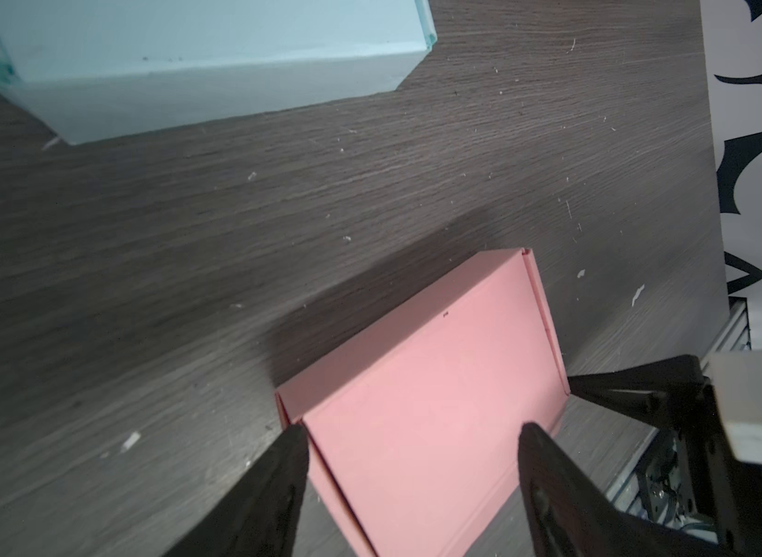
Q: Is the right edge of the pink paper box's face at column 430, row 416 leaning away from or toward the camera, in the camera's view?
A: away from the camera
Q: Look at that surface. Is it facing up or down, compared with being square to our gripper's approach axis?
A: up
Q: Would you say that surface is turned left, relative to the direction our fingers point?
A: no
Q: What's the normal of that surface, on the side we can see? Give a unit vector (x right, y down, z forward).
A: x=0.44, y=0.02, z=-0.90
